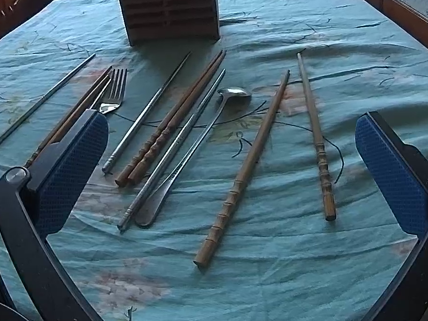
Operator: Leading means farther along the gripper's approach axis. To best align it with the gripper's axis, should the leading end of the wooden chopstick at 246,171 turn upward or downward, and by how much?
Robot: Turn it down by 8°.
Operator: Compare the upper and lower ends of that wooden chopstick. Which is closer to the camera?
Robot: Lower.
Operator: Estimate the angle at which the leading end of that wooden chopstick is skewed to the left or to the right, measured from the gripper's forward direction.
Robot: Right by 21°.
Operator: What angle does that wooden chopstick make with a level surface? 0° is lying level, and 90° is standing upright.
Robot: 1°.
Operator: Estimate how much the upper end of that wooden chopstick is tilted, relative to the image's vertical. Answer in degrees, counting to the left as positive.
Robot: -25
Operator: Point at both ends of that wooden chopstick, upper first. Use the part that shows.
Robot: 288,70 and 197,267
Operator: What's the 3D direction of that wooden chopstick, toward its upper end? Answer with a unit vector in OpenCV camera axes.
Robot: [0.40, -0.69, 0.60]
